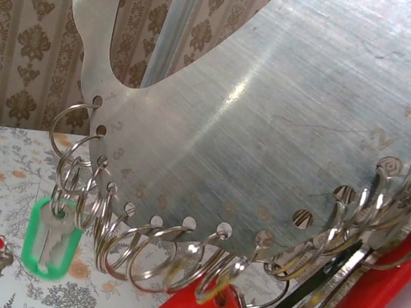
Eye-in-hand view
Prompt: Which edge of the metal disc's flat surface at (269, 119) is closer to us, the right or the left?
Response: right

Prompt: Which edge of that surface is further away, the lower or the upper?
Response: upper

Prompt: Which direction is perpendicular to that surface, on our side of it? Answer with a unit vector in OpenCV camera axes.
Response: x=-0.34, y=-0.12, z=-0.93

